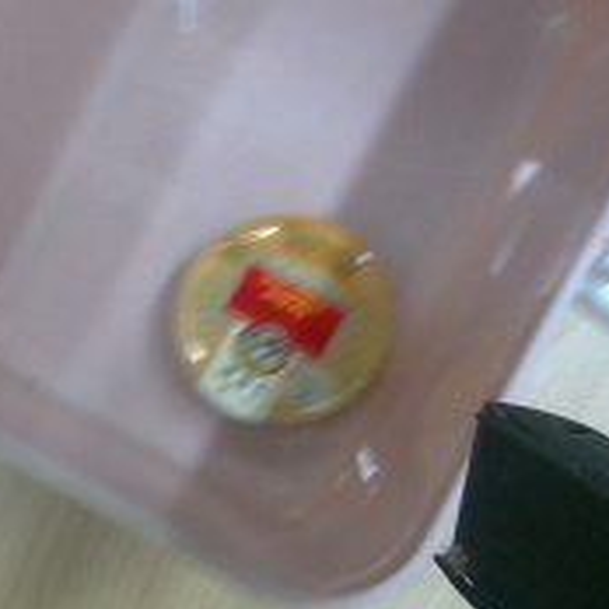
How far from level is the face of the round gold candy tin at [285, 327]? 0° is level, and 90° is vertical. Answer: 2°
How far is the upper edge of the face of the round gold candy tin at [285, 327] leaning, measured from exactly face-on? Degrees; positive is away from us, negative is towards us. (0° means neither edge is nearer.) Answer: 7
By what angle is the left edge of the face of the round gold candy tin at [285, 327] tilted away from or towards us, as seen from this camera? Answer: 5° towards
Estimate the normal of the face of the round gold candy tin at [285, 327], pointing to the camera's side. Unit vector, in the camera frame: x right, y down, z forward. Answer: [0.12, -0.16, -0.98]
